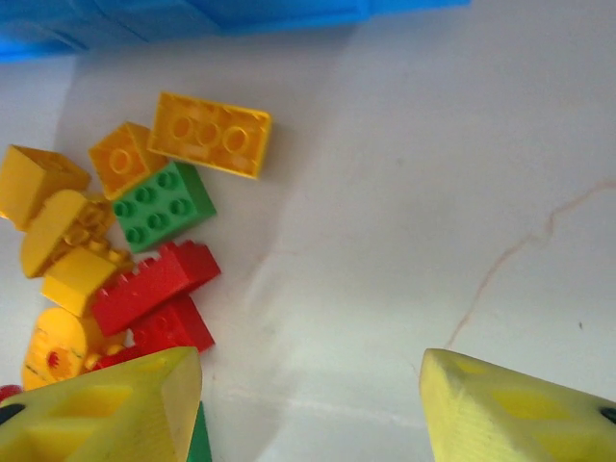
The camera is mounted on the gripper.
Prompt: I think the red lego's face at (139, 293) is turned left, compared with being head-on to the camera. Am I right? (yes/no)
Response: yes

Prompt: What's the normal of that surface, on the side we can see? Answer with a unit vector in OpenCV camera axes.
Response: (-0.28, 0.05, -0.96)

